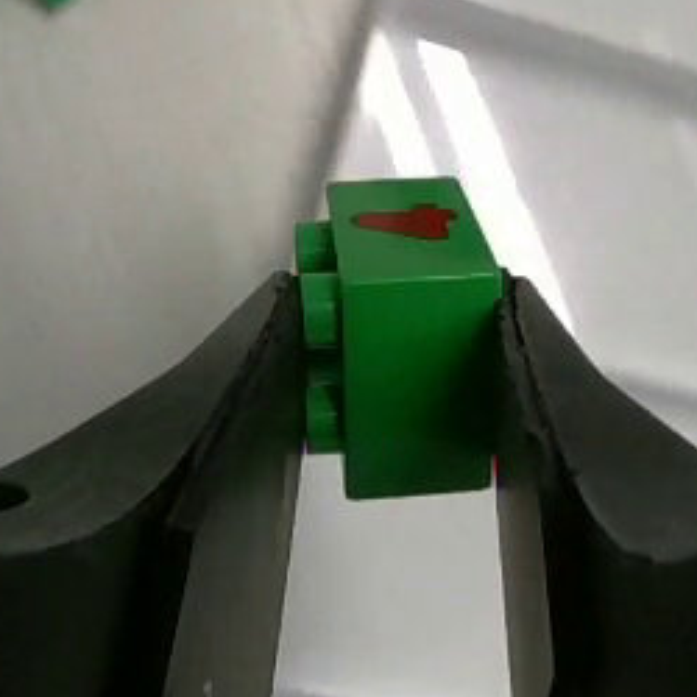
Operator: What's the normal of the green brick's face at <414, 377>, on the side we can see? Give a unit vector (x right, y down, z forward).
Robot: (0.02, 0.45, -0.89)
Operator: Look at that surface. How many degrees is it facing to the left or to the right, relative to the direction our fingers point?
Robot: Right by 7°
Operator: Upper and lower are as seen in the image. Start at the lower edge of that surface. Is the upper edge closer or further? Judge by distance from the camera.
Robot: Closer
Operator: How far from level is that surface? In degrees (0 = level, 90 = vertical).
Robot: 22°
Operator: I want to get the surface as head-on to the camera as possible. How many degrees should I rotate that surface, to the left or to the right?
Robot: Turn it left by 5°
